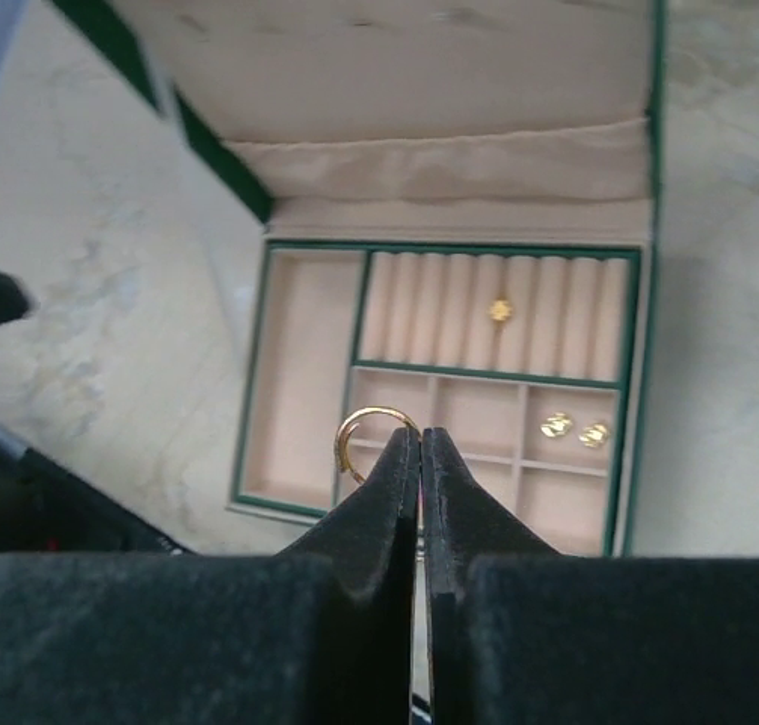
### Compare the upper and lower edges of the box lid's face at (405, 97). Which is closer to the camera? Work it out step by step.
Normal (right, down, forward): x=-0.23, y=0.91, z=-0.35
Result: the upper edge

